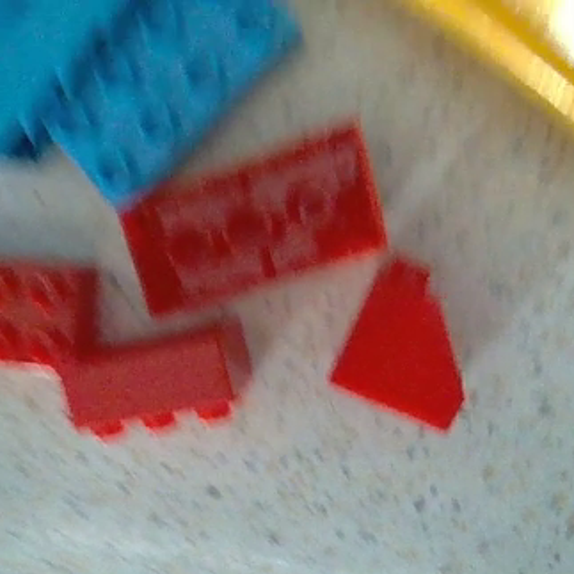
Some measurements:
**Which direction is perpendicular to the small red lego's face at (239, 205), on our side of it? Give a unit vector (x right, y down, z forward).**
x=-0.15, y=0.10, z=-0.98

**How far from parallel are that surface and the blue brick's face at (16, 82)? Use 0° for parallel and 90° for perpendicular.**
3°.

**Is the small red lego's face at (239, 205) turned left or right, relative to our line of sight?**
Left.

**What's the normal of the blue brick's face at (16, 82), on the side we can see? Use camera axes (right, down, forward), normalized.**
x=-0.10, y=0.09, z=-0.99

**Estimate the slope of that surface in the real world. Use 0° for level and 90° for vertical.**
1°.

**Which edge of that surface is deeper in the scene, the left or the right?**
Left.

